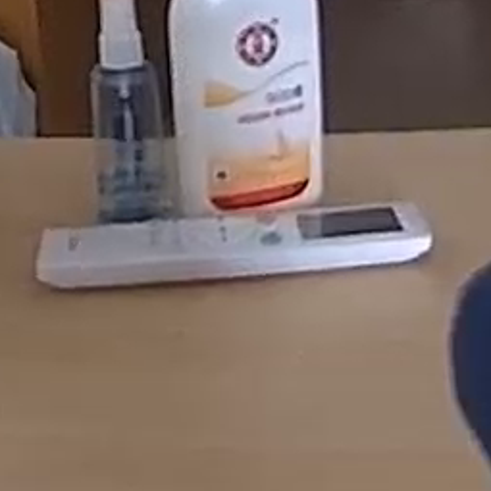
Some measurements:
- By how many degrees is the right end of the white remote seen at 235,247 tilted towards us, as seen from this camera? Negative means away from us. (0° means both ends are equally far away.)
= -3
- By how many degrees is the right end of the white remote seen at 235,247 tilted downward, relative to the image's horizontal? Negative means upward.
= -5
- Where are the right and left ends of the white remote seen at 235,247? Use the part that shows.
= 431,227 and 36,260
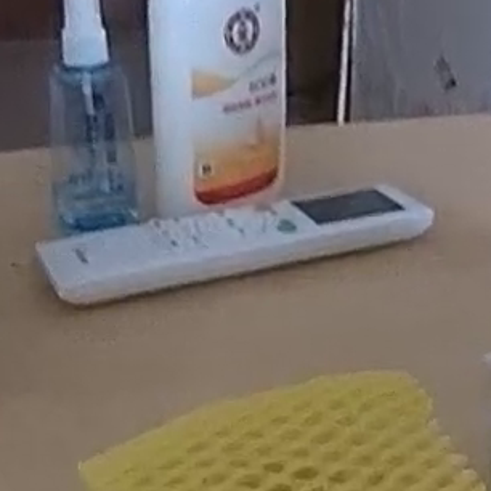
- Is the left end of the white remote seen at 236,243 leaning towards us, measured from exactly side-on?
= yes
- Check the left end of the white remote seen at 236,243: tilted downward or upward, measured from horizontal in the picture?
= down
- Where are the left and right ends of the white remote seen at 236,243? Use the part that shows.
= 42,281 and 430,203
